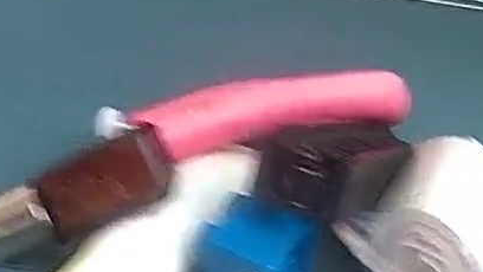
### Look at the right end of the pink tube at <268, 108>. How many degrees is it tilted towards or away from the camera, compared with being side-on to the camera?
away by 24 degrees

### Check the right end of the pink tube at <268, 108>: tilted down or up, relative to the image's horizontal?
up

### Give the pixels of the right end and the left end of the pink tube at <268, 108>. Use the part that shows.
<409, 87> and <125, 135>

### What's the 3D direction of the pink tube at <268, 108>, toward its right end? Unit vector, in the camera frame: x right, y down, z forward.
[0.92, -0.19, 0.35]

